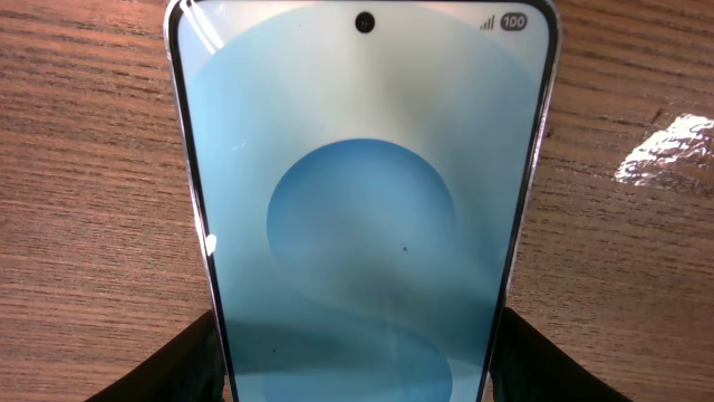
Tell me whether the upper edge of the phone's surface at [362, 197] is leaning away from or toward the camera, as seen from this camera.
toward
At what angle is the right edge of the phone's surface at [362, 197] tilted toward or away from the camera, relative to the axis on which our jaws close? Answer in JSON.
{"direction": "away", "degrees": 1}
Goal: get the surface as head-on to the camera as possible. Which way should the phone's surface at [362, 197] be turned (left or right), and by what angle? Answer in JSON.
{"turn": "left", "degrees": 2}
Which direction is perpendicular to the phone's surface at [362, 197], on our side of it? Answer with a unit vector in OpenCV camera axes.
[0.02, 0.34, -0.94]
